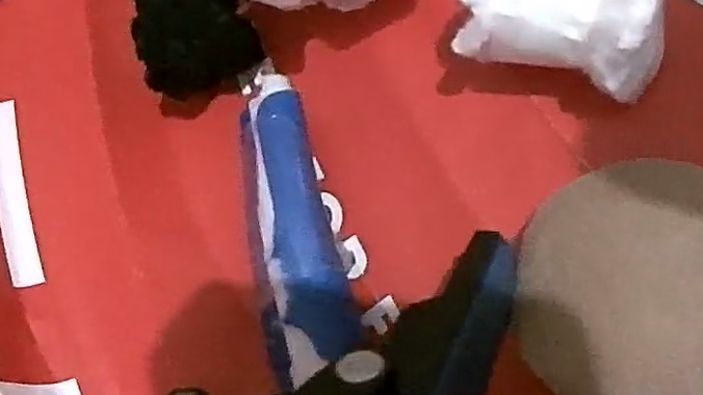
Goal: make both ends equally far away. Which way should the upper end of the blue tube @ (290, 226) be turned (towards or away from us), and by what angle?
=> Turn it towards us by 20 degrees.
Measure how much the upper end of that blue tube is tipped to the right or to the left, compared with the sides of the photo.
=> Left by 12 degrees.
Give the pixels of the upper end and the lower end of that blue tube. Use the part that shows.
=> (266, 67) and (331, 381)
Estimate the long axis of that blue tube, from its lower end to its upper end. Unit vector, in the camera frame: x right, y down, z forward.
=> (-0.21, -0.91, 0.35)
